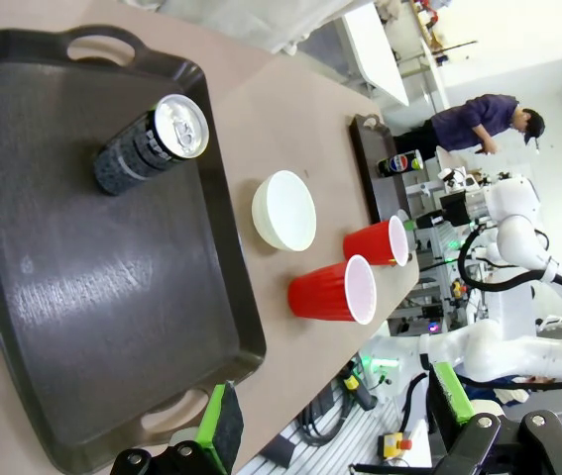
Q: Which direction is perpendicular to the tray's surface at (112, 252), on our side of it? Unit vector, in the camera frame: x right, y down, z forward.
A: [0.79, -0.17, -0.58]
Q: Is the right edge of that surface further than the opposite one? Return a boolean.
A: True
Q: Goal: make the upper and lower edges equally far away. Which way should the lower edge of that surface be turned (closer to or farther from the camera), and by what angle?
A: Turn it farther from the camera by 9°
